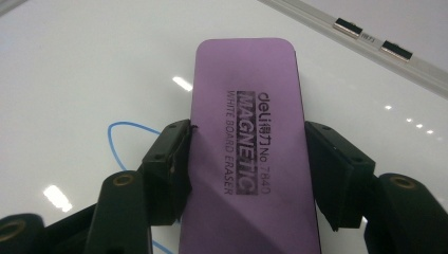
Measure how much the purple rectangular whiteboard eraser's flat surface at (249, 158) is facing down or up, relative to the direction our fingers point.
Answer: 38 deg up
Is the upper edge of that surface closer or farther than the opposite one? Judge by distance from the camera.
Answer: farther
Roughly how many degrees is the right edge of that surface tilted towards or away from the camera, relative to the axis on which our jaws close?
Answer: 4 deg towards
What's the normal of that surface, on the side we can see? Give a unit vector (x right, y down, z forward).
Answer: [-0.06, -0.34, -0.94]
